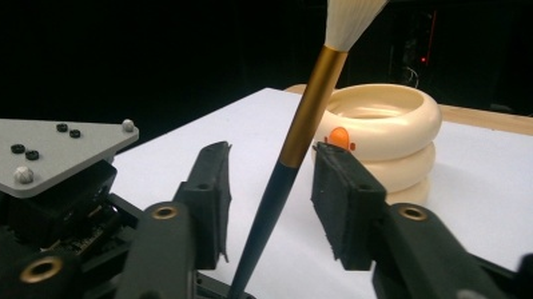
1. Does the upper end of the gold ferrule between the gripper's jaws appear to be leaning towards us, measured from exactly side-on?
Yes.
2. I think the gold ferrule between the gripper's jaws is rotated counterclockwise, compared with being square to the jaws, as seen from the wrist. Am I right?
No.
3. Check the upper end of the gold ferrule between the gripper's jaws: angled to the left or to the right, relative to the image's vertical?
Right.
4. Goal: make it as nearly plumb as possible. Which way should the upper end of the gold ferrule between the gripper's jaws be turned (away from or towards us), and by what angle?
Turn it towards us by 1 degree.
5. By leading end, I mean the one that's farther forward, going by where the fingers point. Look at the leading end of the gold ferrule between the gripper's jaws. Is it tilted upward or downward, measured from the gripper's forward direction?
Down.
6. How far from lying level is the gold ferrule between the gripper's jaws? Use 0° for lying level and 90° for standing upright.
66 degrees.
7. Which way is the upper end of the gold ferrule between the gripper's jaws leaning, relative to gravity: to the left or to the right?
Right.
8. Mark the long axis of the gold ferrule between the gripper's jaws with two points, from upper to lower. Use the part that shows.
(336, 49) and (288, 167)
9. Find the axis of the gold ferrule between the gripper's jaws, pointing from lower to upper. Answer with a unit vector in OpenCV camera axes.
[0.28, -0.83, -0.48]
